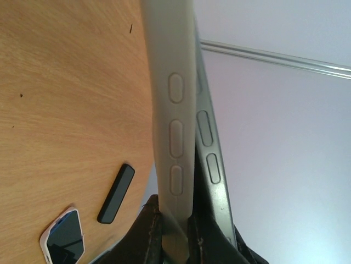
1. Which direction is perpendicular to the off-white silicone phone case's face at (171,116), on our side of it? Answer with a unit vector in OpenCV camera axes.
(-0.12, 0.35, -0.93)
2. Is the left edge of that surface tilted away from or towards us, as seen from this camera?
Away
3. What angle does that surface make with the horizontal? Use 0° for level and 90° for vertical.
77 degrees
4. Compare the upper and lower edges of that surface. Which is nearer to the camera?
Upper
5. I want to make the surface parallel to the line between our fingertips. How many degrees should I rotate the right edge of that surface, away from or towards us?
Turn it 7 degrees away from us
